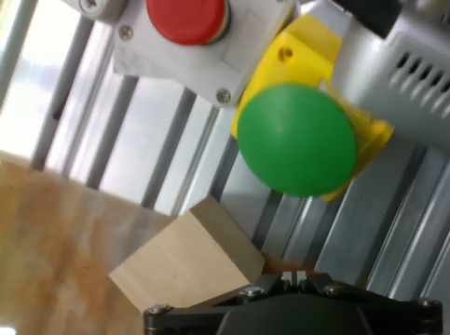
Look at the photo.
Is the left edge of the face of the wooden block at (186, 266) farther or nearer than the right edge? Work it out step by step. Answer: Normal (right, down, forward): x=-0.22, y=0.07, z=-0.97
Result: farther
